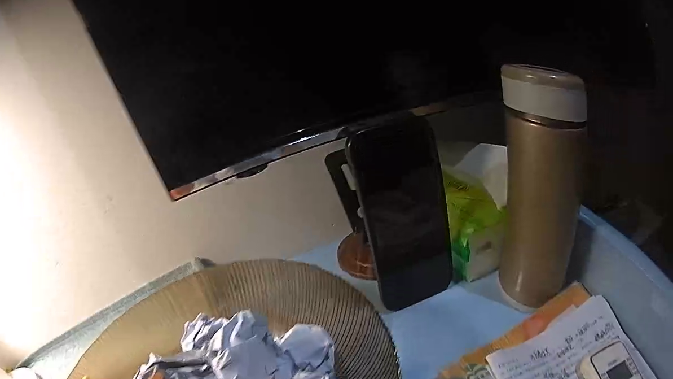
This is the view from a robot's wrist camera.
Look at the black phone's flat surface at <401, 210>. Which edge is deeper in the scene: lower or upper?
lower
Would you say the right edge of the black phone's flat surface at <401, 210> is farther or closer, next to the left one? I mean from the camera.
farther
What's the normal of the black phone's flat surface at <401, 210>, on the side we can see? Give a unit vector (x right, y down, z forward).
x=0.31, y=0.22, z=-0.92
